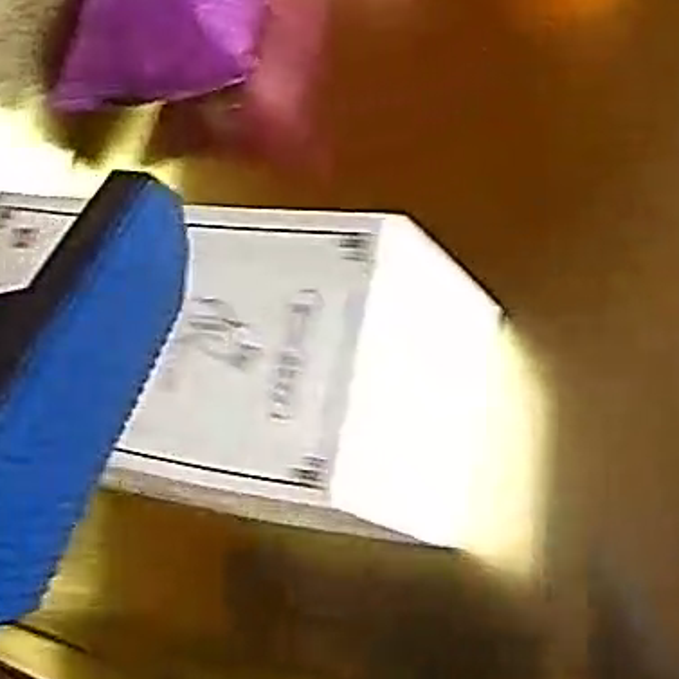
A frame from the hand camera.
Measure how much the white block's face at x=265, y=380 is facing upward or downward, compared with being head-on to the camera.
18 degrees up

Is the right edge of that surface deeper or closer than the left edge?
Closer

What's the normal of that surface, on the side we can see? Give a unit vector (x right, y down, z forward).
(-0.43, -0.30, -0.85)

